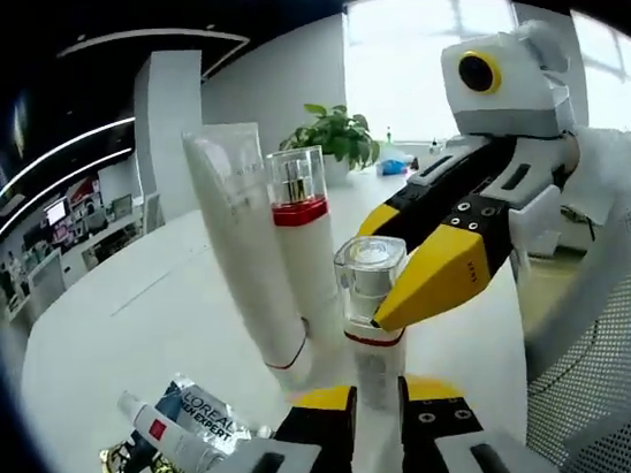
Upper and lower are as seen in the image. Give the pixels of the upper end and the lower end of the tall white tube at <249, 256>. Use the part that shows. <219, 121> and <303, 384>
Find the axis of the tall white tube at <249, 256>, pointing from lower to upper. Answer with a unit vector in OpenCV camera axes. (-0.19, -0.92, -0.33)
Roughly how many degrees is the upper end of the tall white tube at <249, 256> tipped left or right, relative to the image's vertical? Left by 18°.
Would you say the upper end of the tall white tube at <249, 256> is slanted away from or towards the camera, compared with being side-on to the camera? Towards.
